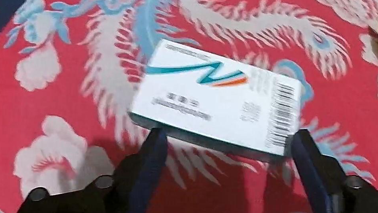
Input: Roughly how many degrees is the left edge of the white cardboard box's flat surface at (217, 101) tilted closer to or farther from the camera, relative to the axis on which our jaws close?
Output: 11 degrees closer to the camera.
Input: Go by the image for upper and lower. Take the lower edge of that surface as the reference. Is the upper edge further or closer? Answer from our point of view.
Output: Further.
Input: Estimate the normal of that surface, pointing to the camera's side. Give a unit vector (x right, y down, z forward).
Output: x=0.05, y=-0.36, z=-0.93
